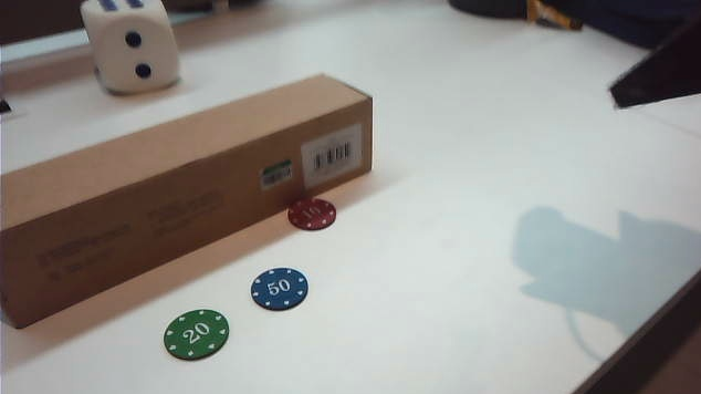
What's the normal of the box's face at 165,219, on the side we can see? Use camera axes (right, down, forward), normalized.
x=0.63, y=0.41, z=-0.66
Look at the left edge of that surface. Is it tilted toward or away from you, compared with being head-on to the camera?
toward
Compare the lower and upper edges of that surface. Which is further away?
lower
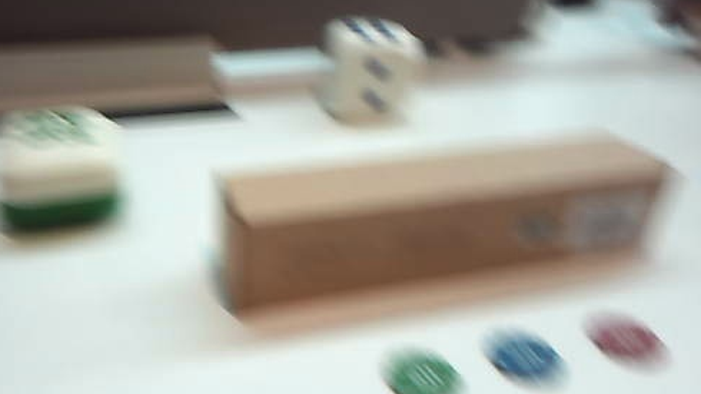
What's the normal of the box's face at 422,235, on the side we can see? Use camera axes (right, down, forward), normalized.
x=0.38, y=0.45, z=-0.80
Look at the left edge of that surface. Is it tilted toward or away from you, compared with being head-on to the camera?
toward
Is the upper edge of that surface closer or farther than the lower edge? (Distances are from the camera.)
closer
